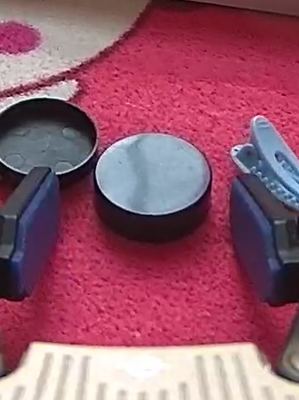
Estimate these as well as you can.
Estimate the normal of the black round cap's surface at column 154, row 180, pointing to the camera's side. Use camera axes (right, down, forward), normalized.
x=0.00, y=-0.67, z=-0.74
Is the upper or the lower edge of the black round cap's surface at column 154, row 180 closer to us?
Lower.
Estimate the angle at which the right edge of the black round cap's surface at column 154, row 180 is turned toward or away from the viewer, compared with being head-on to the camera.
0 deg.
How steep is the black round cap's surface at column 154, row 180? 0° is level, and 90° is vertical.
1 deg.
